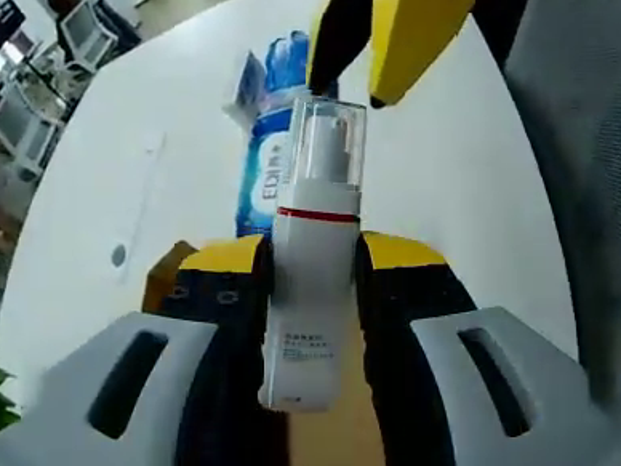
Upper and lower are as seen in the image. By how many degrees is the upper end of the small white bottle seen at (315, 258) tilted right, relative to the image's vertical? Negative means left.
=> 6
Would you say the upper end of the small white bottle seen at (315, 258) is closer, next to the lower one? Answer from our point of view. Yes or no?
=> Yes.
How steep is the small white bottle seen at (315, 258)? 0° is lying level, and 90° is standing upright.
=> 20 deg.
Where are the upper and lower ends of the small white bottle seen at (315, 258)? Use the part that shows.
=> (331, 99) and (296, 412)
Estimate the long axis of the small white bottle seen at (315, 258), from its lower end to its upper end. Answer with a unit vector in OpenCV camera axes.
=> x=0.11, y=-0.99, z=-0.08
